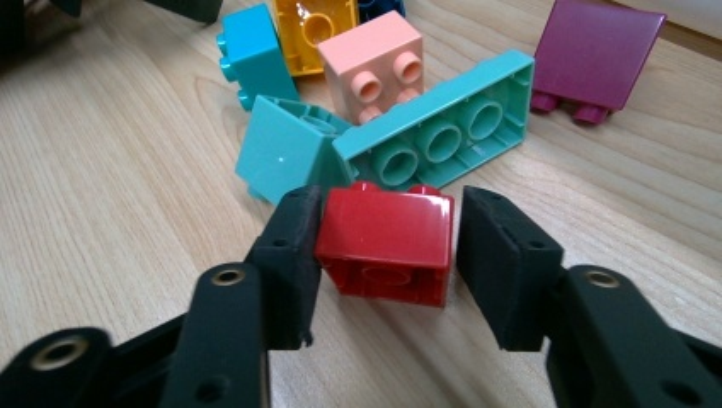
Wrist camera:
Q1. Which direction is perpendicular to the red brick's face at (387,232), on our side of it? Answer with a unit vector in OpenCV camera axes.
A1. (-0.20, -0.48, -0.86)

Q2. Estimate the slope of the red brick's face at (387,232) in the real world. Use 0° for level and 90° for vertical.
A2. 3°.

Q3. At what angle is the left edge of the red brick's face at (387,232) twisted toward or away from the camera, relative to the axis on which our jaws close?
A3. 12° away from the camera.

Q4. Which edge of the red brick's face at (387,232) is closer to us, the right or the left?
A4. The right edge.

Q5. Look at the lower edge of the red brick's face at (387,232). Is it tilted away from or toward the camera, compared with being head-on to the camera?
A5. Toward the camera.

